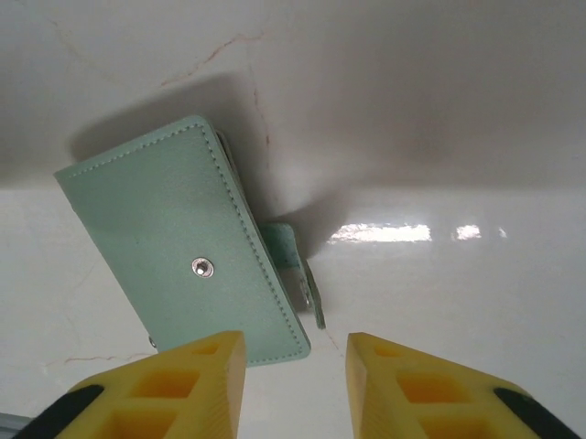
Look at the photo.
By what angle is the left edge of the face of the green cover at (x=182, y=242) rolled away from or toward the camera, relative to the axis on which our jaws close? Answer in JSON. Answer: {"direction": "away", "degrees": 14}
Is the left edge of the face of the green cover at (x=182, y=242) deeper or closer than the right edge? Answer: Deeper
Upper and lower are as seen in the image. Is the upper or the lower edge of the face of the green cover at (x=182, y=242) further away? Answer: Lower
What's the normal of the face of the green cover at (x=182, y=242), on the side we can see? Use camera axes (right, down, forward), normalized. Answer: (-0.25, 0.41, -0.88)
